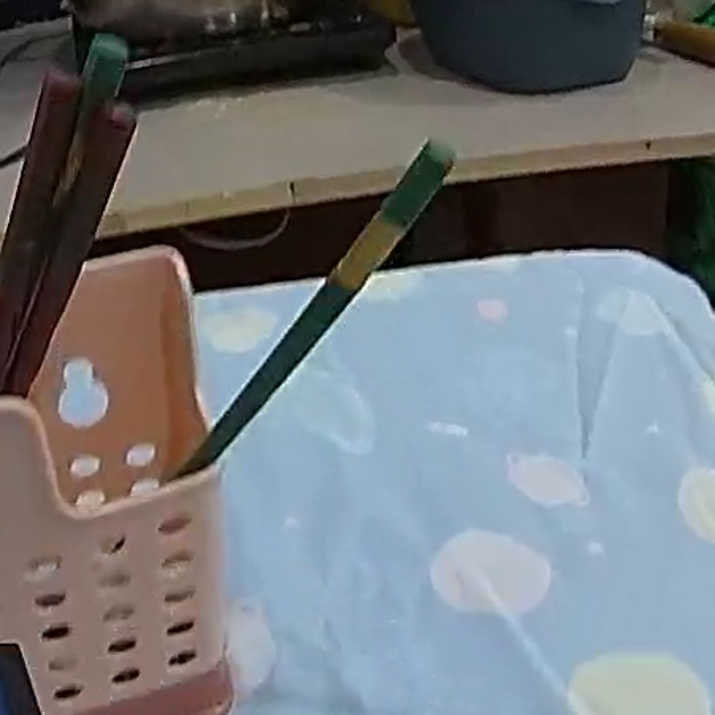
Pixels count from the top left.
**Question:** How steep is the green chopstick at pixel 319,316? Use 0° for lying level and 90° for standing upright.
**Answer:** 55°.

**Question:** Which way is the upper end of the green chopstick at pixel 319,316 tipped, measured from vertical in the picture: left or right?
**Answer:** Right.

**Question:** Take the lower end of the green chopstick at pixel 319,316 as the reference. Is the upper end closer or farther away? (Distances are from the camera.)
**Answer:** Closer.

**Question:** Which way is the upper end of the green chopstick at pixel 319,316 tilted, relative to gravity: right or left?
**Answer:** Right.

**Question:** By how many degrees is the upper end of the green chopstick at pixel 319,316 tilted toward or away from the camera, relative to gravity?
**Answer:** Toward the camera by 13°.

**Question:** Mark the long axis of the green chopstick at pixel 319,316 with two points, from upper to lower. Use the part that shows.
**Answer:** 447,147 and 182,480

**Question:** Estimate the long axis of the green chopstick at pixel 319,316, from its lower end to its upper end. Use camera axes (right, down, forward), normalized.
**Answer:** x=0.56, y=-0.61, z=-0.57

